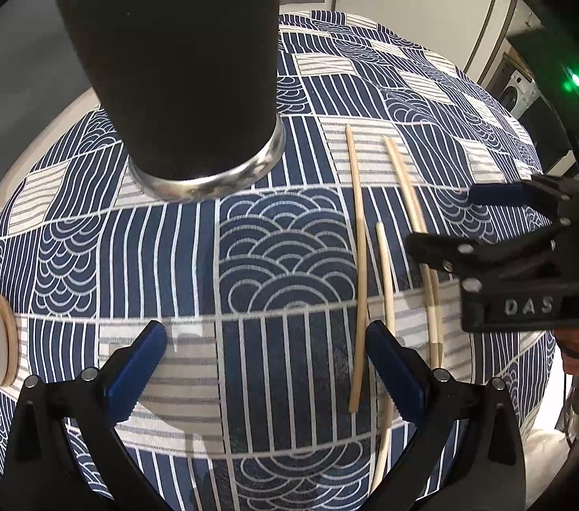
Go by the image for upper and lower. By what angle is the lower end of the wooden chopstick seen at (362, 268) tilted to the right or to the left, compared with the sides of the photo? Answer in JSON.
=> {"direction": "right", "degrees": 1}
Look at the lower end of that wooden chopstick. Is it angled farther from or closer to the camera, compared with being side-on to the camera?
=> Closer.
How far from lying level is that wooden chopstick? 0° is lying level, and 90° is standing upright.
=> 0°.
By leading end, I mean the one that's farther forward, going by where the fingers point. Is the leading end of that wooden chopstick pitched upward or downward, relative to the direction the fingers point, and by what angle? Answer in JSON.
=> {"direction": "up", "degrees": 55}
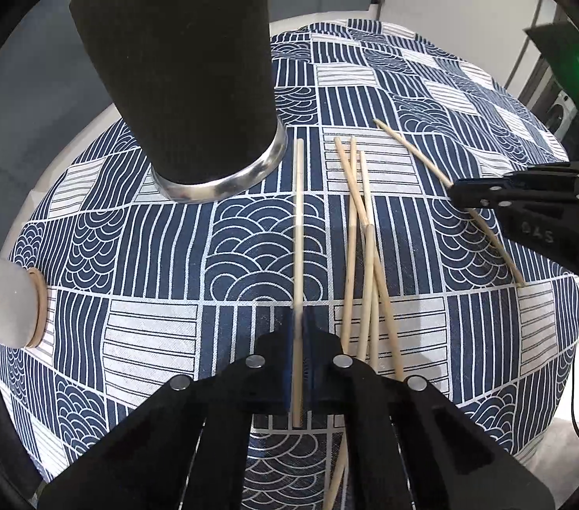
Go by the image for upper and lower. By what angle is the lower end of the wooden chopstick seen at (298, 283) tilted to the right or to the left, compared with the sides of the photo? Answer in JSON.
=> {"direction": "none", "degrees": 0}
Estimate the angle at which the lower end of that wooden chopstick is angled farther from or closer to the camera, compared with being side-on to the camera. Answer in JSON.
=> {"direction": "closer", "degrees": 25}
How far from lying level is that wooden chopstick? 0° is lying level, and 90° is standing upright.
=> 3°.
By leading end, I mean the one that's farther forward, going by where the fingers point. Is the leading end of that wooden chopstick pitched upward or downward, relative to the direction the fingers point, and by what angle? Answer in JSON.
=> {"direction": "up", "degrees": 51}
